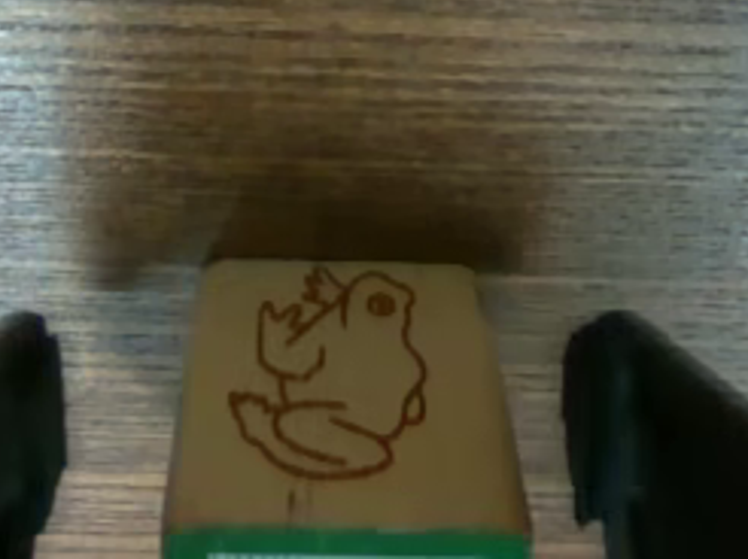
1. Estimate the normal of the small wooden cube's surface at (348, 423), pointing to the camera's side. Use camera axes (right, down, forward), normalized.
[0.06, -0.71, -0.70]
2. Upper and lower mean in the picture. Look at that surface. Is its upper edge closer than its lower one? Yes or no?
no
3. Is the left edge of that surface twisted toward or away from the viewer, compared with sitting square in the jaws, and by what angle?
toward by 2°
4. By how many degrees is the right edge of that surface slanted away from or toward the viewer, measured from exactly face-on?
away by 4°
